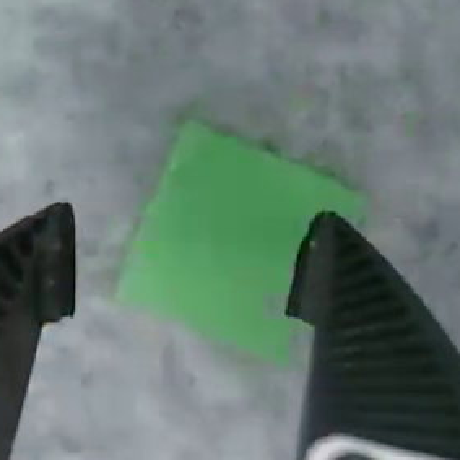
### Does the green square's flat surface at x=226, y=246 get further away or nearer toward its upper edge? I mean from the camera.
Nearer

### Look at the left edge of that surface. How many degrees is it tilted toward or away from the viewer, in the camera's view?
6 degrees toward

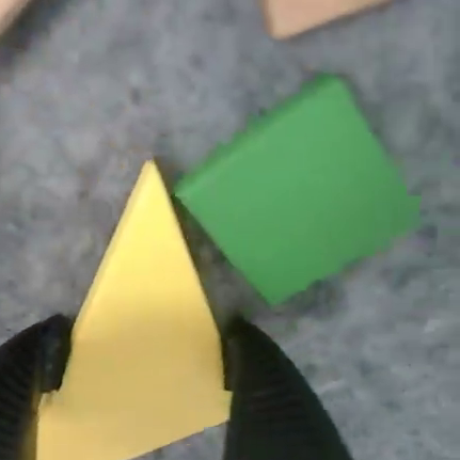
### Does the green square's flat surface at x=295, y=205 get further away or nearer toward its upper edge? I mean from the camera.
Nearer

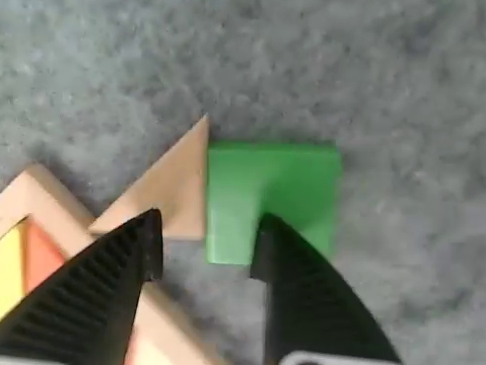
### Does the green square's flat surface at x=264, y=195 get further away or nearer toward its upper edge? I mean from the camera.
Nearer

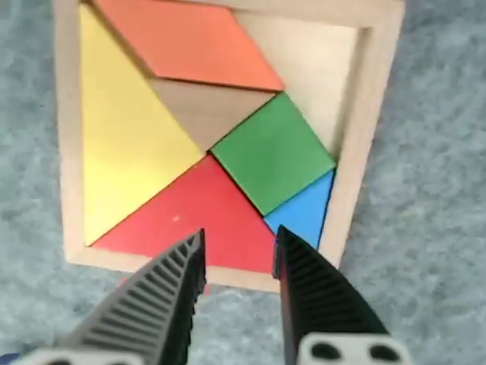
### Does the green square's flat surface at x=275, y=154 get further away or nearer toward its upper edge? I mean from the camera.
Nearer

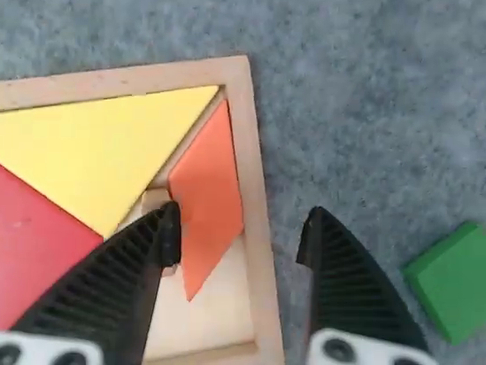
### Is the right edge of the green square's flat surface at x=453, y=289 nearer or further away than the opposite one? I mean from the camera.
Further away

